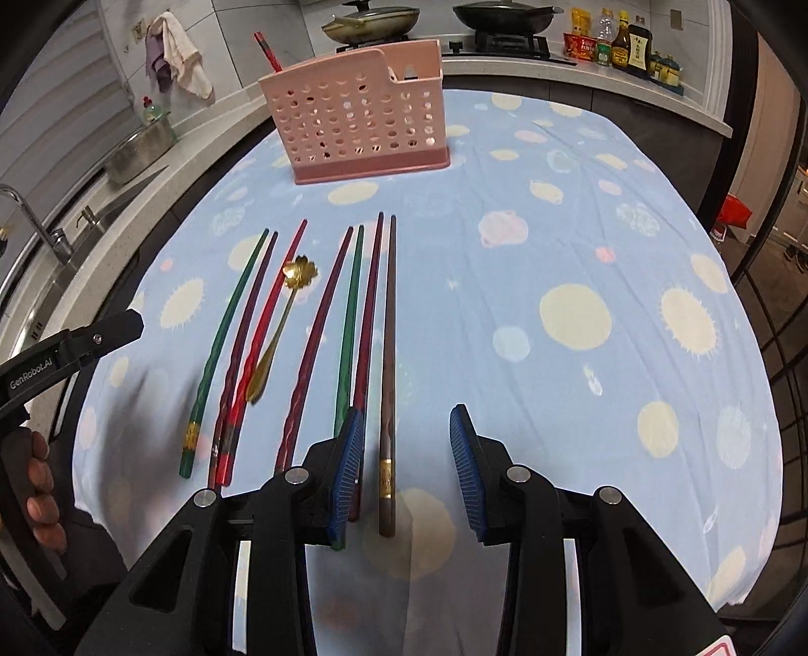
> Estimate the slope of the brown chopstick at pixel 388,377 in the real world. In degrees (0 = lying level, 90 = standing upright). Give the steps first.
Ends: upper 393,215; lower 386,537
Axis, lower to upper (right, down, forward): x=0.00, y=-0.82, z=0.57
Up: x=-0.14, y=-0.55, z=-0.82
Result: 1 degree
